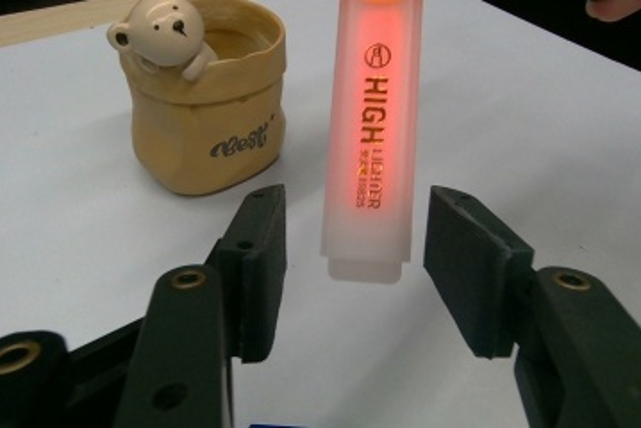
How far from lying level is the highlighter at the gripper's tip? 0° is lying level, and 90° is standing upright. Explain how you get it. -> Ends: upper (x=383, y=0); lower (x=363, y=281)
Axis, lower to upper (right, down, forward): (0.08, -1.00, 0.03)
Up: (0.11, -0.64, -0.77)
Result: 38 degrees
